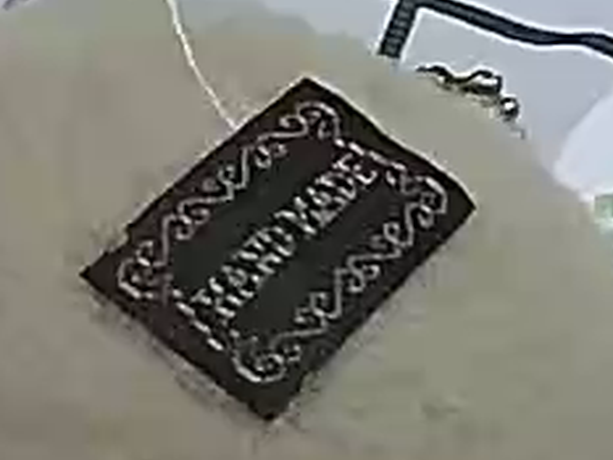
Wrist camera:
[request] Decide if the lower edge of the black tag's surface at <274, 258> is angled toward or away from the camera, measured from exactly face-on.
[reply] toward the camera
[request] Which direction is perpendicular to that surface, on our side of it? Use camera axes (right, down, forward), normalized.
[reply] x=0.17, y=-0.49, z=-0.85
